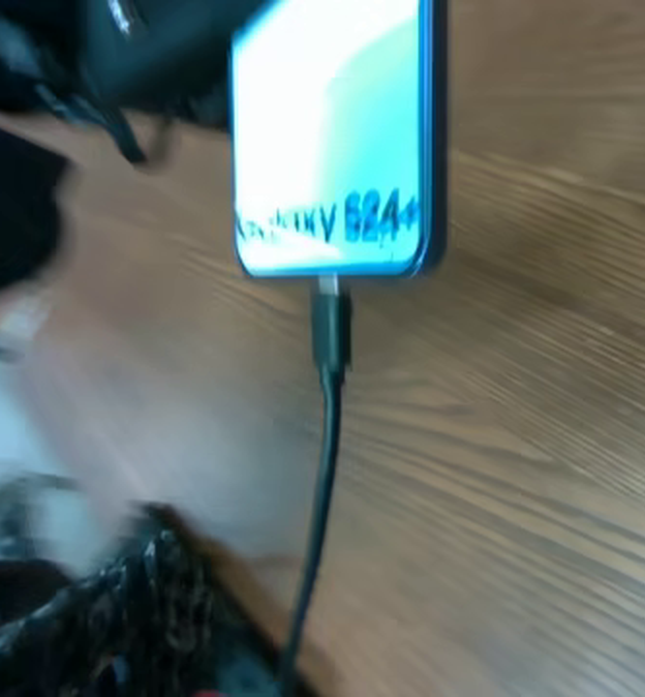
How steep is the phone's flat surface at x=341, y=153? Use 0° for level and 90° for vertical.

20 degrees.

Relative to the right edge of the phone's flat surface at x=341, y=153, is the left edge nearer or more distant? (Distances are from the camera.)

More distant.

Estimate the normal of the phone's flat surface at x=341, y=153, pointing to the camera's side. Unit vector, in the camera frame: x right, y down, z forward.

[-0.75, 0.08, -0.66]

